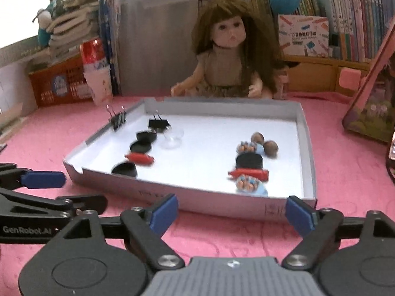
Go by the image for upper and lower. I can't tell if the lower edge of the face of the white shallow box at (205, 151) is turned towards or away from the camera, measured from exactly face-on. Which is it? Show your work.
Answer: Normal (right, down, forward): x=-0.11, y=-0.83, z=-0.54
Result: Towards the camera
